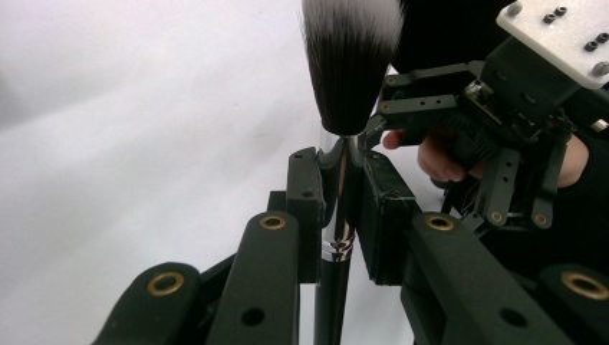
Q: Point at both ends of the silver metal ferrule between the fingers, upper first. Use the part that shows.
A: 342,130 and 338,261
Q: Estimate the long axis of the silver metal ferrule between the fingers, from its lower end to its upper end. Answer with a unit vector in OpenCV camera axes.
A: [-0.01, -0.93, -0.36]
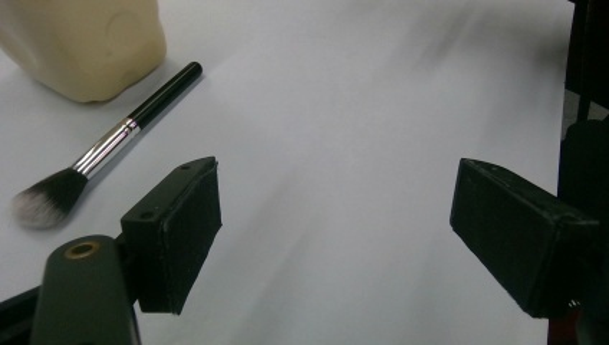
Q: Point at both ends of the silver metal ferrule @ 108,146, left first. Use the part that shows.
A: 80,172 and 134,121
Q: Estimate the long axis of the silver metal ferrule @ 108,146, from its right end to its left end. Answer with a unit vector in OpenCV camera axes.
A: [-0.43, 0.75, -0.51]
